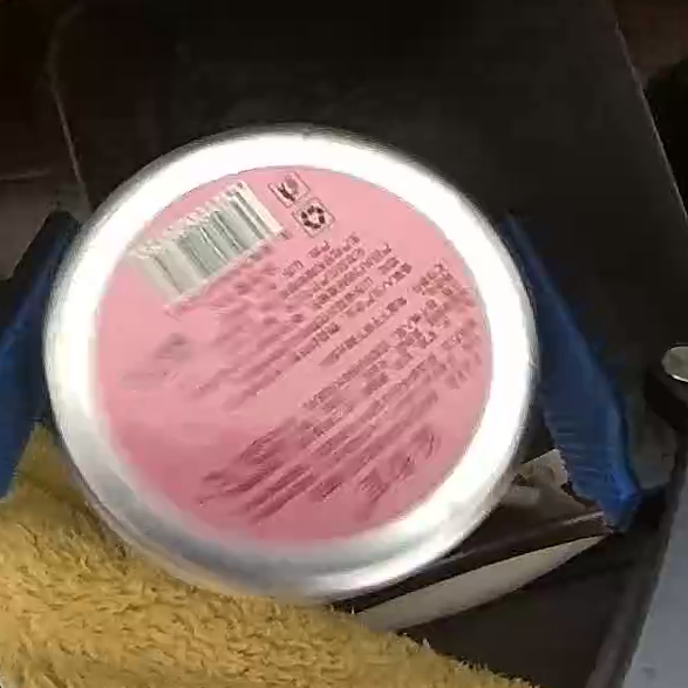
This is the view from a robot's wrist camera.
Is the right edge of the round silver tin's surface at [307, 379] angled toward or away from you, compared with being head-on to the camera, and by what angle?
4 degrees away
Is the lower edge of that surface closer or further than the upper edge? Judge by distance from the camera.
Closer
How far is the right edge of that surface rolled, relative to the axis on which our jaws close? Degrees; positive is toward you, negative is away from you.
-2
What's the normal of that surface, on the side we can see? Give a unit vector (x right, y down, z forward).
x=0.11, y=-0.21, z=-0.97
